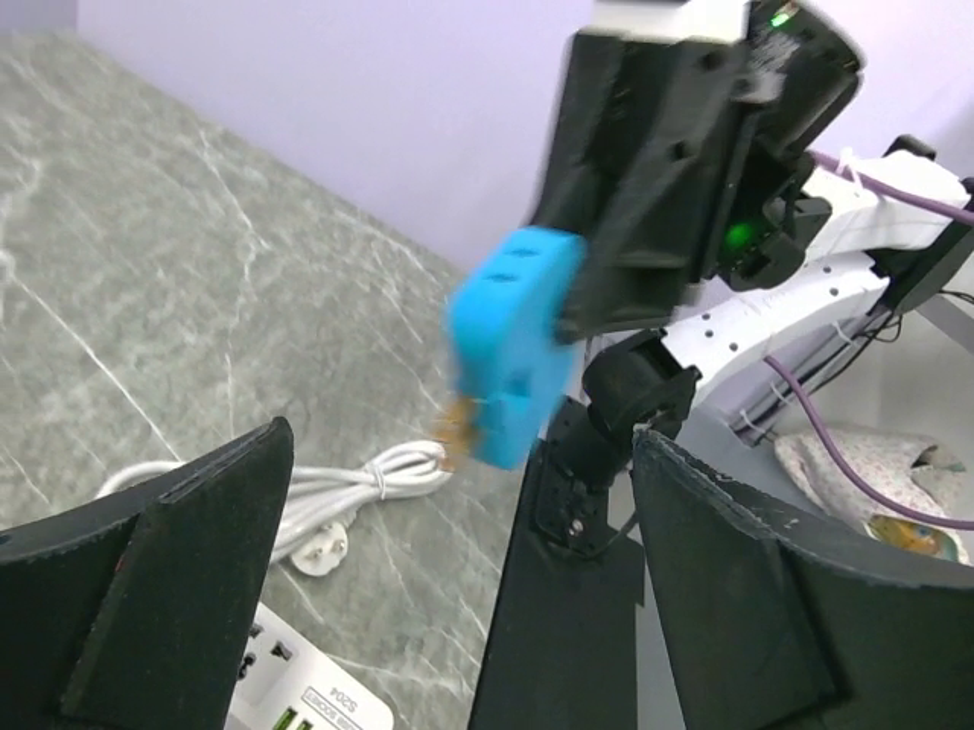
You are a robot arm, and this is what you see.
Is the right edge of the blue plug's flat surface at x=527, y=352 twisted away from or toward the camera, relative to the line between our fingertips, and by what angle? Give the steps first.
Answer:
Normal (right, down, forward): x=0.86, y=0.25, z=-0.44
Line between the fingertips: x=1.00, y=0.01, z=0.00
Result: away by 60 degrees
